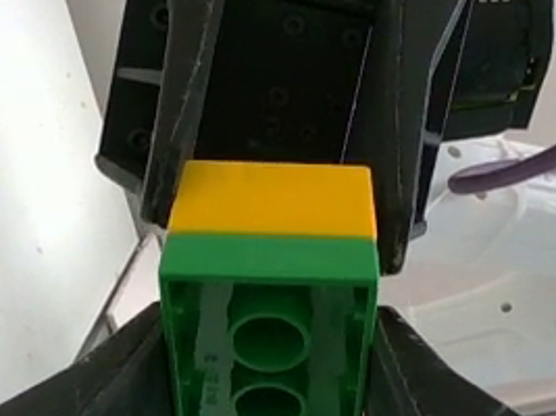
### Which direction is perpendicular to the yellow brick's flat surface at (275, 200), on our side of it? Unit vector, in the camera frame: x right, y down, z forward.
x=0.00, y=-0.77, z=-0.63

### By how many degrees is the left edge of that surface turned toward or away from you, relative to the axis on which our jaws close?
2 degrees toward

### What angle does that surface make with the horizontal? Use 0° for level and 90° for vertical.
77 degrees

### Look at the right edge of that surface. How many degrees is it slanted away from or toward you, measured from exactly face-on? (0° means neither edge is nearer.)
0 degrees

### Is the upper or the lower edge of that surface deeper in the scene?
upper

